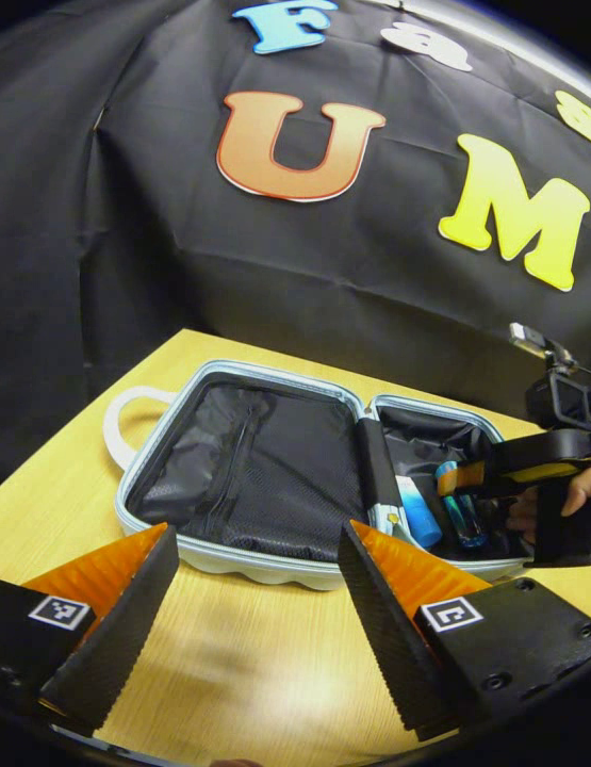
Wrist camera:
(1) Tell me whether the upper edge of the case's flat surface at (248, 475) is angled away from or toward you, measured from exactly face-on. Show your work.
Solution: Normal (right, down, forward): [0.28, -0.86, -0.44]
Result: Away.
